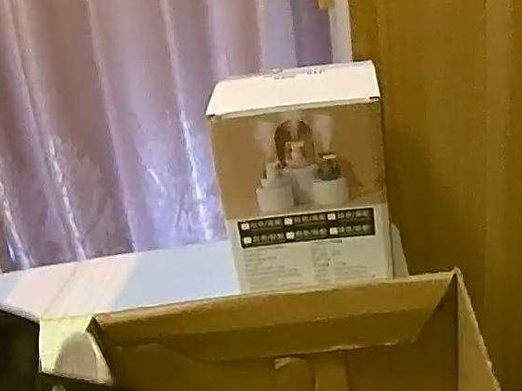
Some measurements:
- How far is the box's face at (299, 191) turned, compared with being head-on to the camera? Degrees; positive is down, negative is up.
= 23
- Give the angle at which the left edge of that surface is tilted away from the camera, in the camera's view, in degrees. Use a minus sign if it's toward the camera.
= 4
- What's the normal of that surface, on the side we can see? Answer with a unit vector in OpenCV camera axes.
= x=-0.10, y=0.40, z=-0.91
